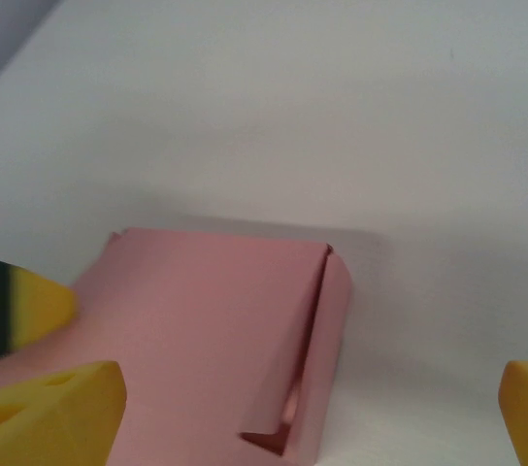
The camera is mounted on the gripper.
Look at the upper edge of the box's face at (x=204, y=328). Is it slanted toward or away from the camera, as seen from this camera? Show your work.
Normal (right, down, forward): [-0.36, -0.59, -0.72]
Result: away
